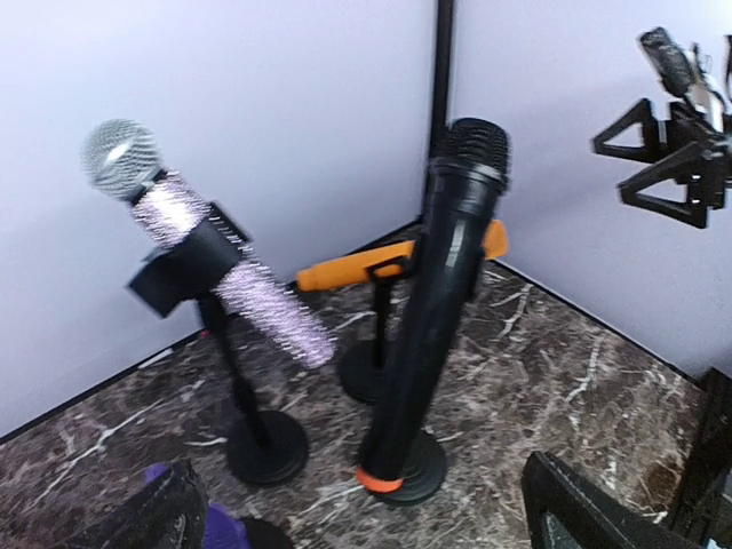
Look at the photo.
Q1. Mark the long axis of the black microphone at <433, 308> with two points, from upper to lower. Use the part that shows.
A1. <482, 120> and <371, 492>

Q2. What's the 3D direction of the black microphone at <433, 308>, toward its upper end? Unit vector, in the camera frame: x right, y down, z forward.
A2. x=0.25, y=-0.96, z=-0.15

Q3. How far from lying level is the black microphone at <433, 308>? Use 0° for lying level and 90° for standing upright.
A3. 58°

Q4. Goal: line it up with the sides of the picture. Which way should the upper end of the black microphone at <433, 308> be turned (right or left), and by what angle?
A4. turn it left by 17°

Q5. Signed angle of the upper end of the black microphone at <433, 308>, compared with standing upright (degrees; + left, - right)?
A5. -9

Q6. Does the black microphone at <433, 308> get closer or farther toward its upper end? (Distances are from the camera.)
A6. closer

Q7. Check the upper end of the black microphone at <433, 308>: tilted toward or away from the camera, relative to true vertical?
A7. away

